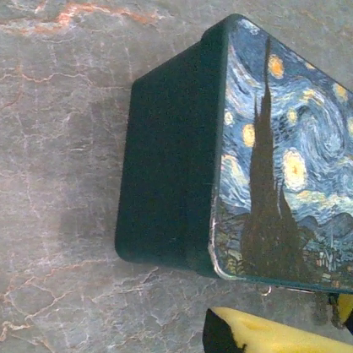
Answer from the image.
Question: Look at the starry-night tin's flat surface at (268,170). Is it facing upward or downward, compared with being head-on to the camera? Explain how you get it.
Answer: Normal (right, down, forward): x=0.71, y=-0.12, z=-0.70
Result: upward

